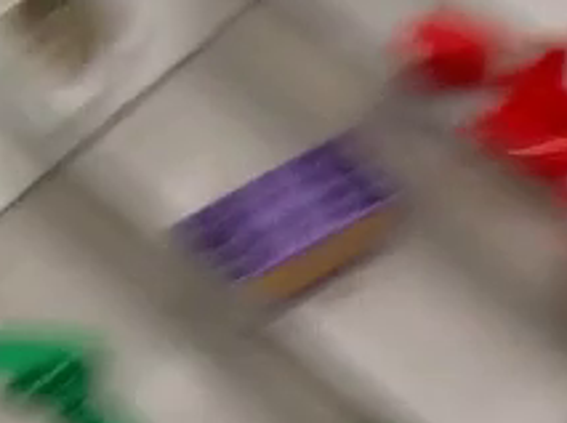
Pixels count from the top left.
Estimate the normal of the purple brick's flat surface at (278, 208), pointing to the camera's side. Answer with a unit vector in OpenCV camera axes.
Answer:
[-0.17, -0.60, -0.78]
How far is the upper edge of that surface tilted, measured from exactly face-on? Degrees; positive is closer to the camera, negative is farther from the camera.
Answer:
-38
